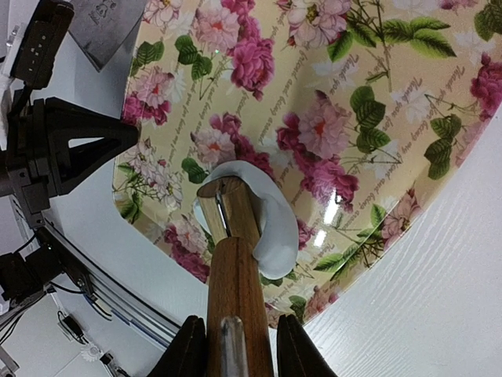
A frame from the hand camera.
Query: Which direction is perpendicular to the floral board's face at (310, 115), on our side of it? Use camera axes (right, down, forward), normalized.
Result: [-0.41, 0.41, -0.82]
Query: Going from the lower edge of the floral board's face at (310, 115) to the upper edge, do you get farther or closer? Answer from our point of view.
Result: closer
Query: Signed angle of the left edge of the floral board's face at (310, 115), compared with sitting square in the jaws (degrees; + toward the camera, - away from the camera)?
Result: -25
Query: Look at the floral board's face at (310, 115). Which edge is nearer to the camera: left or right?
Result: right
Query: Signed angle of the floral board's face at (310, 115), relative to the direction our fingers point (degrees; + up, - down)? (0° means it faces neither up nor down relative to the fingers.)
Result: -1
